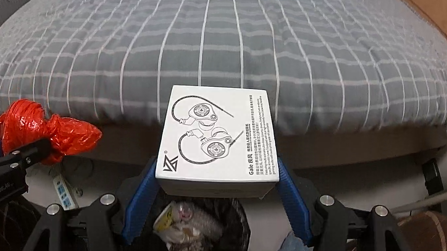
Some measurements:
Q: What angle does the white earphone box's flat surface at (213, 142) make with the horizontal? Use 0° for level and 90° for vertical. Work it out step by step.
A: Normal (right, down, forward): [0.06, -0.56, -0.82]
Up: [0.05, -0.53, -0.84]
Result: 2°
